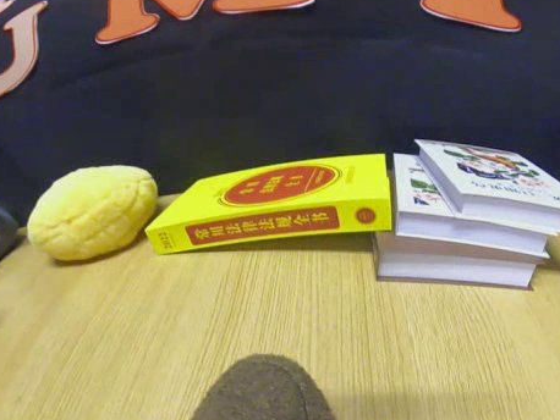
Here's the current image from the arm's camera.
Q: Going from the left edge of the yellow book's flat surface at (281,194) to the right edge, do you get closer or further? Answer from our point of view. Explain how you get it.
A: Normal (right, down, forward): x=-0.22, y=-0.90, z=-0.38
Result: closer
